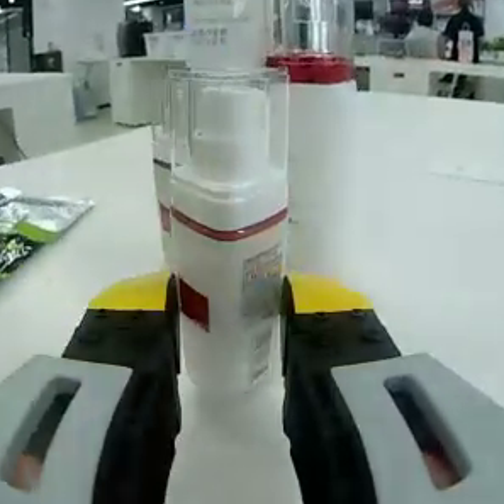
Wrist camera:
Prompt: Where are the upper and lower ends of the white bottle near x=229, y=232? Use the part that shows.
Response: x=230, y=69 and x=228, y=392

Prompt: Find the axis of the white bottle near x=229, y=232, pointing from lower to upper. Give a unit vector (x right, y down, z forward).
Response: (0.03, -0.89, -0.46)

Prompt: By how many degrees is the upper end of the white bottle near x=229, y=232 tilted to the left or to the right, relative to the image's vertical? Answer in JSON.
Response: {"direction": "none", "degrees": 0}

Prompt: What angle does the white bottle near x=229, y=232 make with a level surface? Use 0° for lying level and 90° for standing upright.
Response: 83°

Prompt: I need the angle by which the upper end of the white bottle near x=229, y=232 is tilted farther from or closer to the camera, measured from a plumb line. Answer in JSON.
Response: {"direction": "farther", "degrees": 7}

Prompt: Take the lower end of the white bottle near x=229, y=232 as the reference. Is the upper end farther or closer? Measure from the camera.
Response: closer

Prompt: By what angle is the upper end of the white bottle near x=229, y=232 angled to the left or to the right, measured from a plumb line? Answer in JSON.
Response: {"direction": "right", "degrees": 2}

